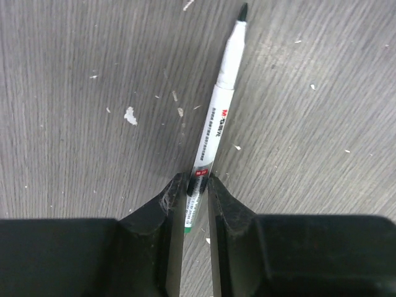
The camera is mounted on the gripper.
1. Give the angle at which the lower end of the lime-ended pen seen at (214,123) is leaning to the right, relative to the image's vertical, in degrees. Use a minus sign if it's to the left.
-15
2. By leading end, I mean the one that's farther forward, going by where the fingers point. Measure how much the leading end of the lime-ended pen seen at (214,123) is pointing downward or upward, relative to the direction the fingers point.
Up by 65 deg
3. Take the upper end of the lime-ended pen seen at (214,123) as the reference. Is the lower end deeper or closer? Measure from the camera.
Deeper
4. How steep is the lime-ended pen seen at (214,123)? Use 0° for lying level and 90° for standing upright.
4 deg
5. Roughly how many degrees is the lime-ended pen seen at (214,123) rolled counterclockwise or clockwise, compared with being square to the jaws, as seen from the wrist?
CW by 13 deg
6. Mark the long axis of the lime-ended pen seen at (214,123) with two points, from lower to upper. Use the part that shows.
(185,232) and (246,3)
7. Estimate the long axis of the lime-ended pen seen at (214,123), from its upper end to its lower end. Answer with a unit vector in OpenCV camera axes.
x=-0.22, y=0.88, z=0.42
